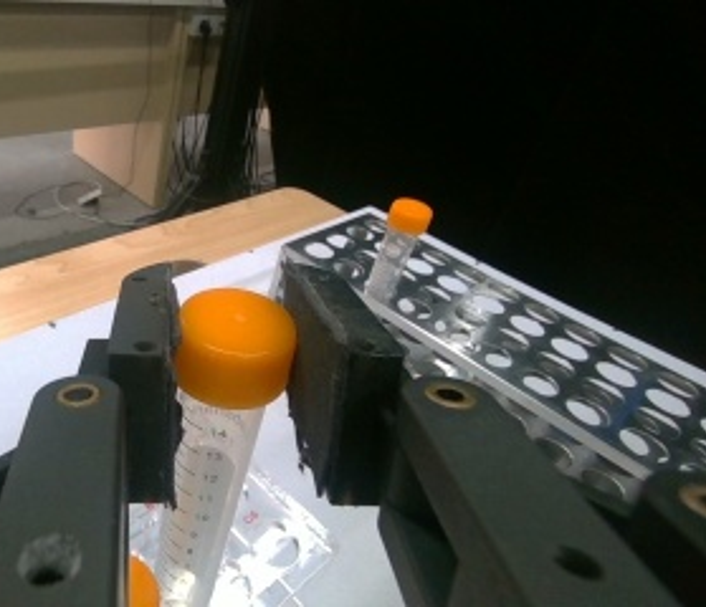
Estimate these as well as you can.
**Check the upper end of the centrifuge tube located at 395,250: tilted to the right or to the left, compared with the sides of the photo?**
Right

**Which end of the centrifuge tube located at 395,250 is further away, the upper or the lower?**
Lower

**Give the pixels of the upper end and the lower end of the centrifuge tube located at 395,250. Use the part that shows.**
416,200 and 374,299

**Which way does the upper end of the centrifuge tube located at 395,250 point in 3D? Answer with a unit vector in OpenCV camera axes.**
x=0.29, y=-0.76, z=-0.59

